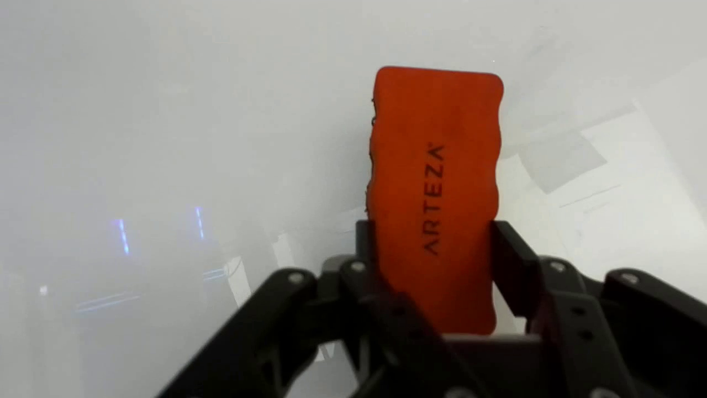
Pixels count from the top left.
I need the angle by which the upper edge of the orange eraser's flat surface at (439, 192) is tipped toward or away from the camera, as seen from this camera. away from the camera by 8 degrees
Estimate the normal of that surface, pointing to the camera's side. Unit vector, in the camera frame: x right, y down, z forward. [0.04, -0.13, -0.99]
